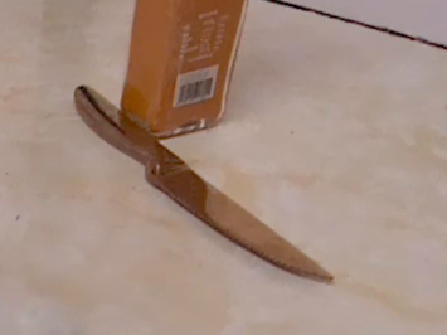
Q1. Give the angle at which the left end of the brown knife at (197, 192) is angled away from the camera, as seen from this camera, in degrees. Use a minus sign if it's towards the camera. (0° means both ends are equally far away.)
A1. 46

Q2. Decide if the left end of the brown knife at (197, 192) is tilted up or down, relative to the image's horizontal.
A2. Up.

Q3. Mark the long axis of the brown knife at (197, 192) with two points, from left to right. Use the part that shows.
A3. (72, 95) and (324, 290)

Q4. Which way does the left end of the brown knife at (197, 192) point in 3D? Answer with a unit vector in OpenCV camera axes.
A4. x=-0.58, y=-0.42, z=0.70

